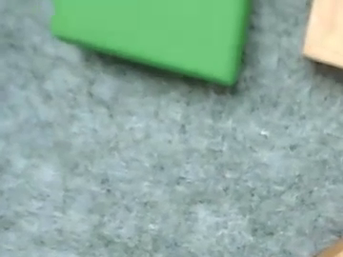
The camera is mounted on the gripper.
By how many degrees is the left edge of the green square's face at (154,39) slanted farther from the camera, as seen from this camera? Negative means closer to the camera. 19
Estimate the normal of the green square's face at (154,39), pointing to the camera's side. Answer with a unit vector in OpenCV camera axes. x=-0.30, y=0.30, z=-0.91
